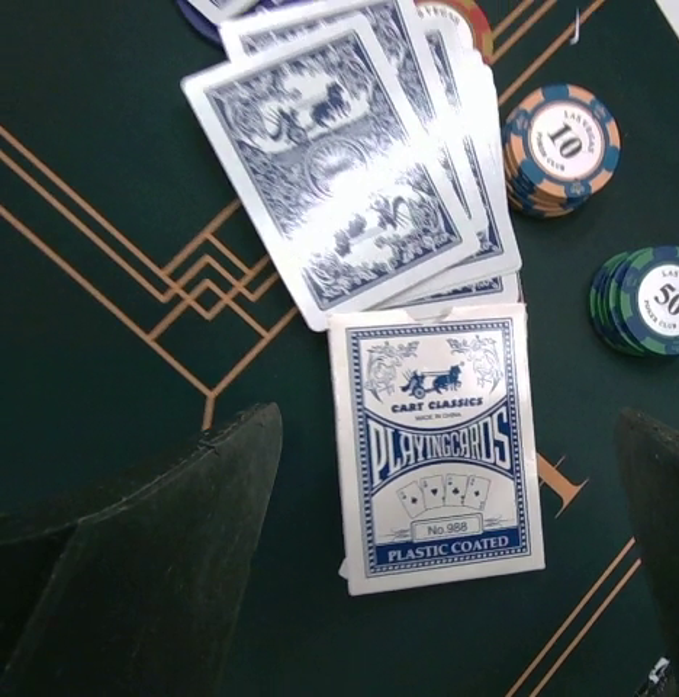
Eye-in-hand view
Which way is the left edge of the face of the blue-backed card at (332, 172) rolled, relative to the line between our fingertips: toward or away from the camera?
Toward
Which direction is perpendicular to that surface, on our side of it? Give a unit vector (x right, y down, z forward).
(0.00, -0.02, -1.00)
